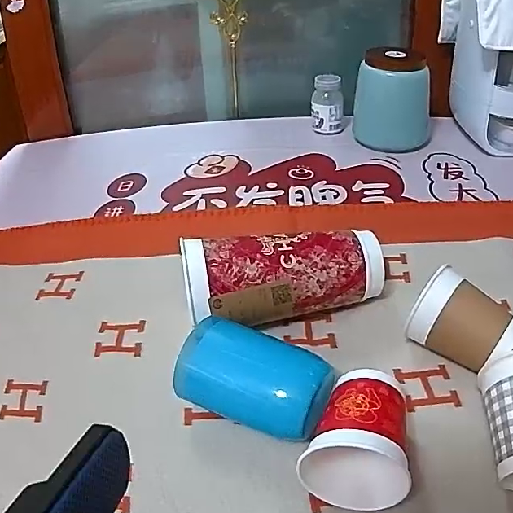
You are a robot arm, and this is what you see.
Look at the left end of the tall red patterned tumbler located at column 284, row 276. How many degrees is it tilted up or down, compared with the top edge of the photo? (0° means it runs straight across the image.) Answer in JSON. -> {"direction": "down", "degrees": 3}
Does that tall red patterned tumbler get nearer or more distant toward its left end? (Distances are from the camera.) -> nearer
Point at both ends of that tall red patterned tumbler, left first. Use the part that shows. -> column 183, row 283 and column 386, row 271
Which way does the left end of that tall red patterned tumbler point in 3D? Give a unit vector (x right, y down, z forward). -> (-0.98, 0.04, -0.22)
